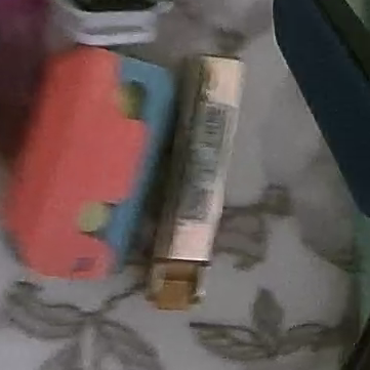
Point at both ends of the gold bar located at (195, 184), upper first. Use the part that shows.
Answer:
(216, 56) and (168, 310)
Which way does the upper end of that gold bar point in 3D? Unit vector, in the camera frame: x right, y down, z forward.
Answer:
[0.15, -0.98, -0.15]
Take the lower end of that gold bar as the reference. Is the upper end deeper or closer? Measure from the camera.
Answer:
Closer
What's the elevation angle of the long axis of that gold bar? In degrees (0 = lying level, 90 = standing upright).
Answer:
1°
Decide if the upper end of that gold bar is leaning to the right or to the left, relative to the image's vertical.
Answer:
Right
